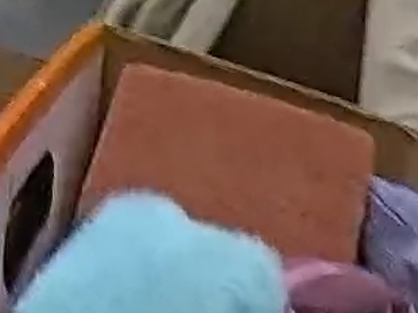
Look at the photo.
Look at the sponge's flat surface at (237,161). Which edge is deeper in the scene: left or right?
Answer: Right
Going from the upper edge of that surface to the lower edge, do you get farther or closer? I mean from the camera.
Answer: Closer
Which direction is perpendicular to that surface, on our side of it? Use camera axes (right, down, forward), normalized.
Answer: (0.25, -0.52, -0.82)
